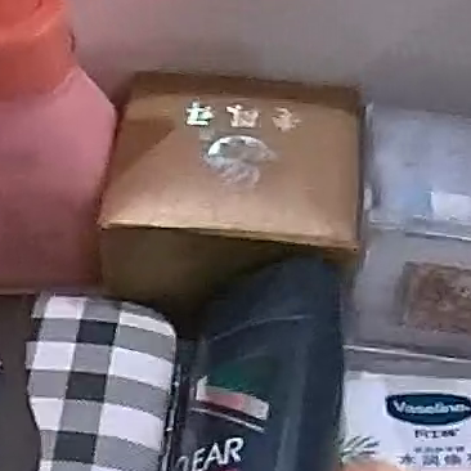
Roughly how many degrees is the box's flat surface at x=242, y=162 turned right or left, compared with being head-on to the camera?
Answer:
Right by 2°
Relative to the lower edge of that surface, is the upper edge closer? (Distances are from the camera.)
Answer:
No
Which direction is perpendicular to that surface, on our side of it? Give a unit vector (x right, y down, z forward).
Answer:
x=0.02, y=-0.70, z=-0.72
